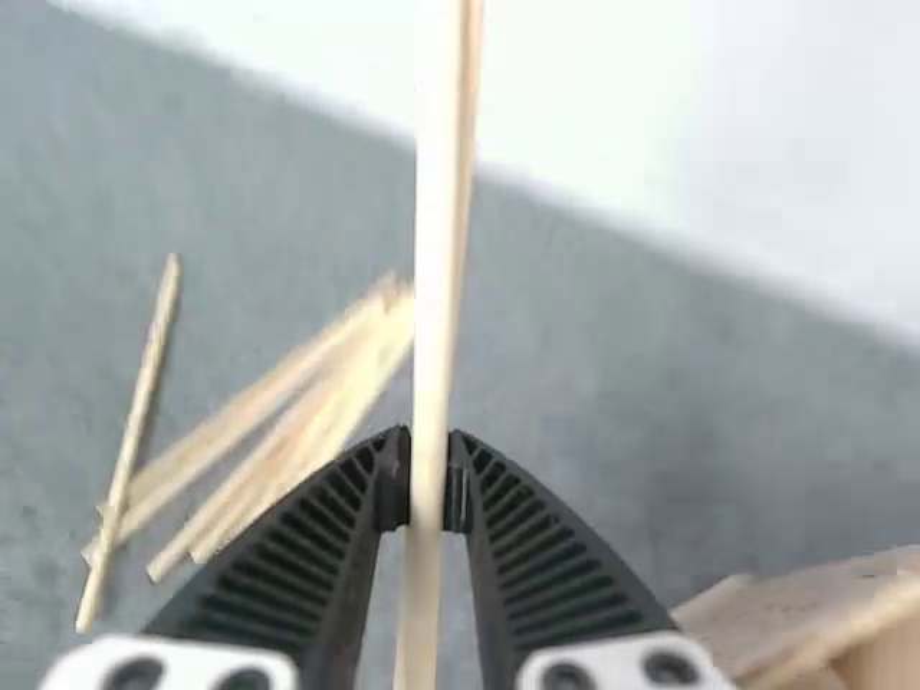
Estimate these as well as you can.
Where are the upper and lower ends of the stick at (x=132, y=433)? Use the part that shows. (x=178, y=256) and (x=84, y=632)
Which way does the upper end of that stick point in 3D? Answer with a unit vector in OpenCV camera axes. (0.04, -0.91, 0.40)
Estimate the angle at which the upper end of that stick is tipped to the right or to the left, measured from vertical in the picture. 14 degrees to the right
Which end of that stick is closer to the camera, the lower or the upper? the lower end
